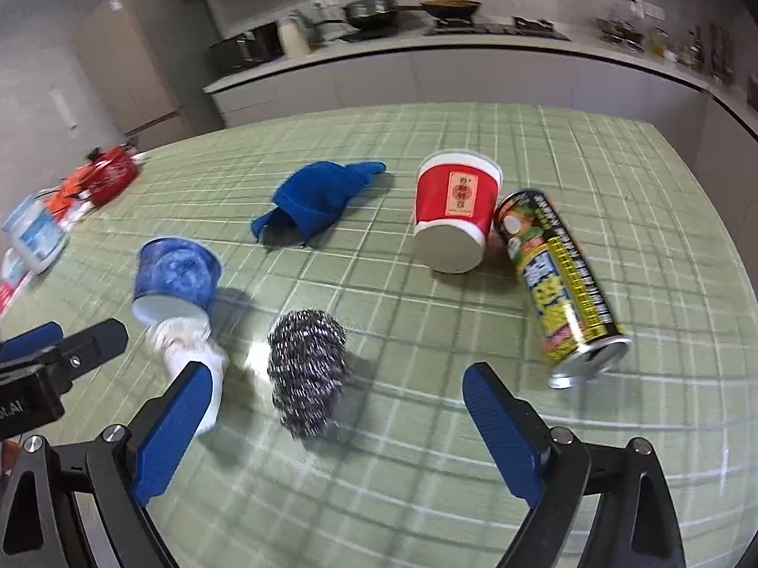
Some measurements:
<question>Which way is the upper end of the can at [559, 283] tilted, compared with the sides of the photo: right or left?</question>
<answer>Left</answer>
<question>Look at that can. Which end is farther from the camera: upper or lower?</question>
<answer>Upper</answer>
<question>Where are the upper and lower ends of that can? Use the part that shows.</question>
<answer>[513, 193] and [592, 377]</answer>
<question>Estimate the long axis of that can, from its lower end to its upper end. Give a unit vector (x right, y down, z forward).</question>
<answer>(-0.04, -0.78, 0.63)</answer>
